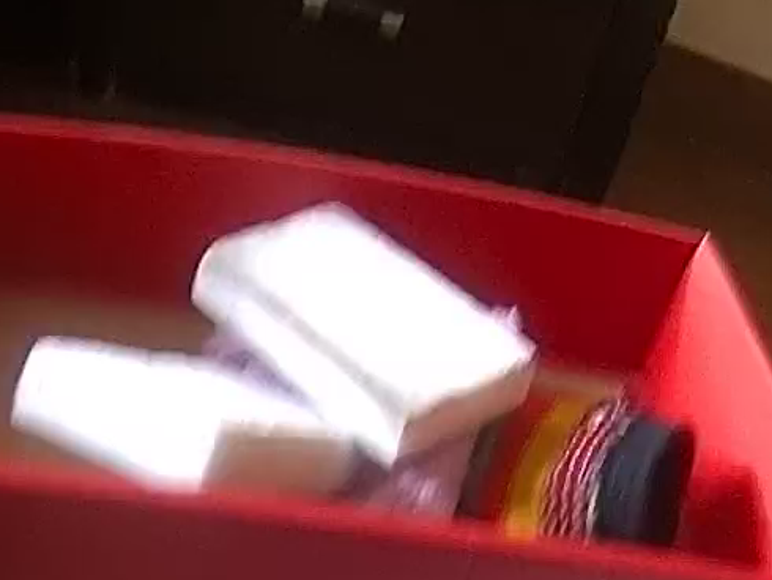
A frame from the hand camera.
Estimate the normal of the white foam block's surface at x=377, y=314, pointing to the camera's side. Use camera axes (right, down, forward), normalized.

(0.18, -0.81, -0.56)

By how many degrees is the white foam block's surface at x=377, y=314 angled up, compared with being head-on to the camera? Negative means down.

54

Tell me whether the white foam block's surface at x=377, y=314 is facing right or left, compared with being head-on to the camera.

Right.

